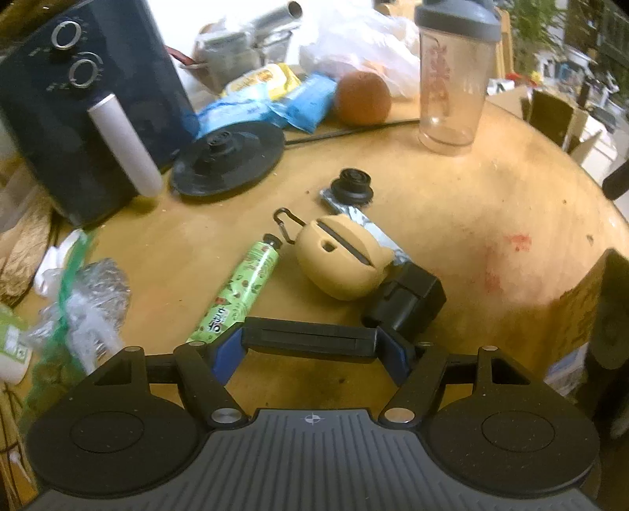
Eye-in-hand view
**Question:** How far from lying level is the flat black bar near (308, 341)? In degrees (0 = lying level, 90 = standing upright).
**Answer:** 3 degrees

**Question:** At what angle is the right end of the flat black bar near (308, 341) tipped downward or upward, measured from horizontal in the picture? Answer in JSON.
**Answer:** {"direction": "down", "degrees": 7}

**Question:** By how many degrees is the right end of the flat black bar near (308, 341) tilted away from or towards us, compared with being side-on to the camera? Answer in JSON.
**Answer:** {"direction": "towards", "degrees": 8}

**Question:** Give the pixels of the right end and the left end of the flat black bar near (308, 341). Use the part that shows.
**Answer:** (378, 347) and (239, 331)

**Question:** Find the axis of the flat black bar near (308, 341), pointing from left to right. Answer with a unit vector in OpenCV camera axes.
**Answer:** [0.99, 0.07, -0.14]

